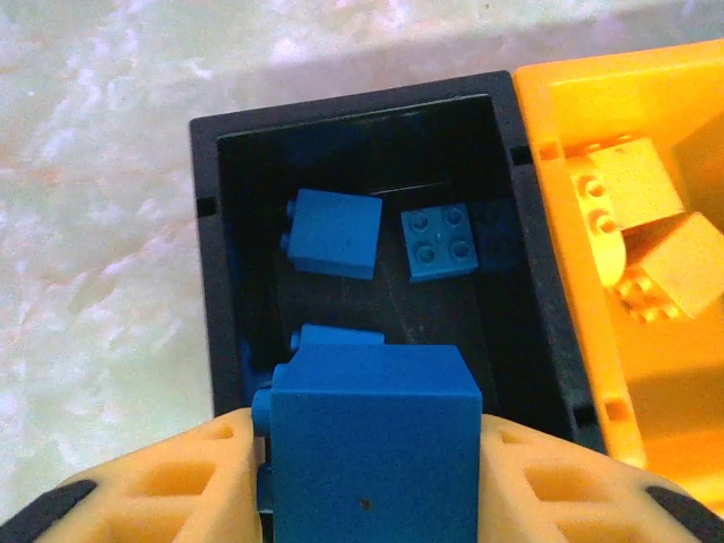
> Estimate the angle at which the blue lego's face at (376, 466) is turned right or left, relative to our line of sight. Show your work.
Normal (right, down, forward): (0.00, 0.12, -0.99)
Result: Right by 2°.
